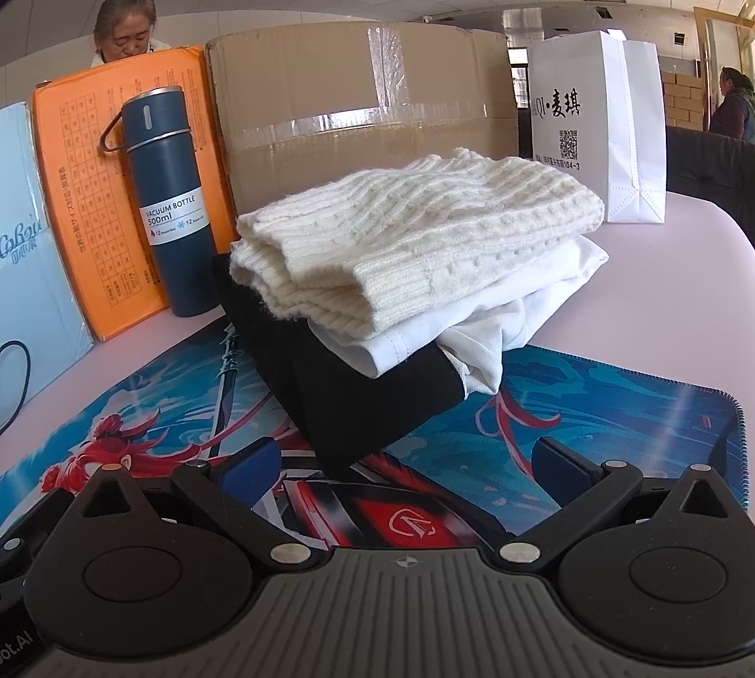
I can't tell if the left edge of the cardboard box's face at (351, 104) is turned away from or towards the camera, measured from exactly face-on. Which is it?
Towards
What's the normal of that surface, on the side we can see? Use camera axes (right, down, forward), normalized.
[0.45, 0.36, -0.82]
